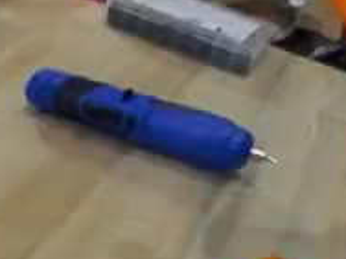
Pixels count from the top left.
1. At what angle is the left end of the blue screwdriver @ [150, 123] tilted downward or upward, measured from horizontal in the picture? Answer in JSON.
{"direction": "up", "degrees": 19}
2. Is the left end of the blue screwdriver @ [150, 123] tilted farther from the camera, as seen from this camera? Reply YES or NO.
YES
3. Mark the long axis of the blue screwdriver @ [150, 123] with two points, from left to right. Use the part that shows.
[27, 81] and [272, 164]
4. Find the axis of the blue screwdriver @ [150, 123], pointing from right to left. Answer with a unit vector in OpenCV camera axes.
[-0.93, -0.32, 0.15]
